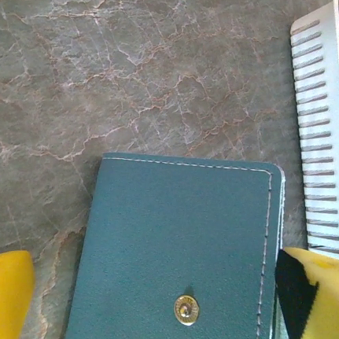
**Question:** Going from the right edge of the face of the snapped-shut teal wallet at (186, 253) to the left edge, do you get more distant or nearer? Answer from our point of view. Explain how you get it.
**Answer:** Normal (right, down, forward): [-0.35, -0.25, -0.90]
Result: More distant.

